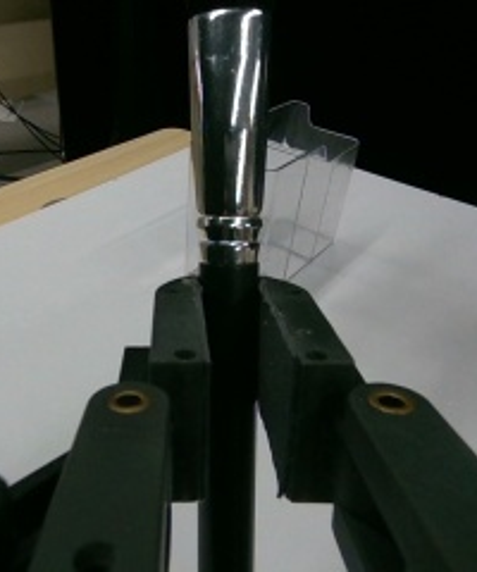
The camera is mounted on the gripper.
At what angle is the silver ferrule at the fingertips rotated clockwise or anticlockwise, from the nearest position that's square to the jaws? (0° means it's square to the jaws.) 1 degree anticlockwise
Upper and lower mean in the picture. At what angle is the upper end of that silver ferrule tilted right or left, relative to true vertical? 7 degrees left
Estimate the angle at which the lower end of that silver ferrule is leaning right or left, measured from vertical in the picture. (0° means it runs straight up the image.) 0 degrees
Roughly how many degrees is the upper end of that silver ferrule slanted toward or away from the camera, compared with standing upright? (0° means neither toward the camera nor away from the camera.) 27 degrees away from the camera
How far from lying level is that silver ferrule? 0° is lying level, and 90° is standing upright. 63 degrees
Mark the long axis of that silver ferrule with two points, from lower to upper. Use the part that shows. (230, 263) and (231, 9)
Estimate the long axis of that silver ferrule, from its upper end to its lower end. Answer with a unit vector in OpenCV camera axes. (-0.01, 0.99, 0.16)
